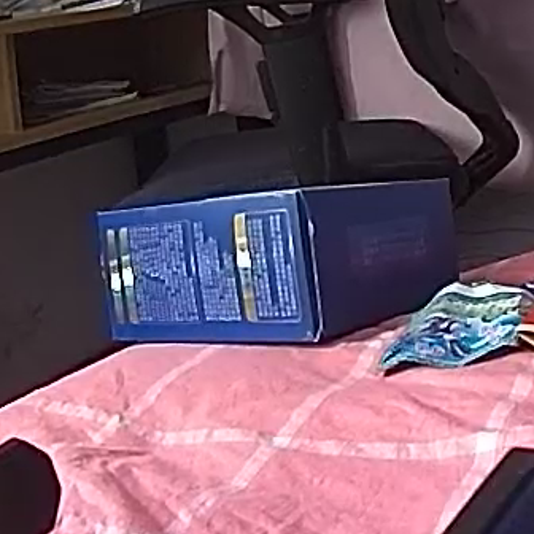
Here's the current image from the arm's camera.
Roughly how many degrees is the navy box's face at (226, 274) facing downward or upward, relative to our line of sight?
12 deg down
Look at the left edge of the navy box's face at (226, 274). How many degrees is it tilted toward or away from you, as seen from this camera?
45 deg away
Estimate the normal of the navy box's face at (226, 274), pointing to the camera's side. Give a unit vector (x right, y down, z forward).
x=-0.67, y=0.15, z=-0.73
